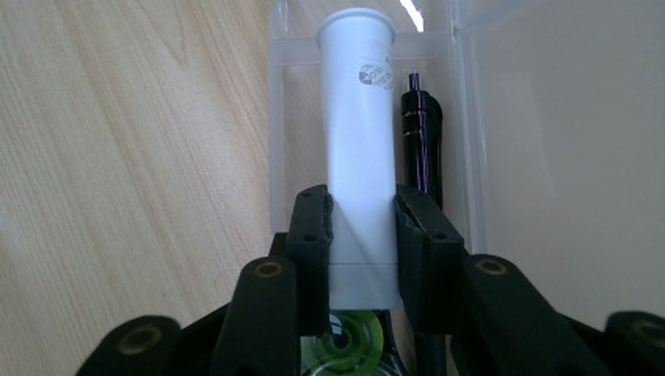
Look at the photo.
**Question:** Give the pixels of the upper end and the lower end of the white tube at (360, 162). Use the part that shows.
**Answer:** (355, 8) and (365, 308)

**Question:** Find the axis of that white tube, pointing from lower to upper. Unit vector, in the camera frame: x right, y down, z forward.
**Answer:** x=-0.02, y=-0.98, z=0.17

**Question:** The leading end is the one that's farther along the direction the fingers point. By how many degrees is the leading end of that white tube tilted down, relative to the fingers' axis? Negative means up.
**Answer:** -62

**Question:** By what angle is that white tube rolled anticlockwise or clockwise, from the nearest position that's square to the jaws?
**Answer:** anticlockwise by 2 degrees

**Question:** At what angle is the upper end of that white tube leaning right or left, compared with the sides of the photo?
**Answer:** left by 2 degrees

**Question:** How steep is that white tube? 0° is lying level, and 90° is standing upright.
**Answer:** 4 degrees

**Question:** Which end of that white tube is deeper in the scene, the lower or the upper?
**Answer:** upper

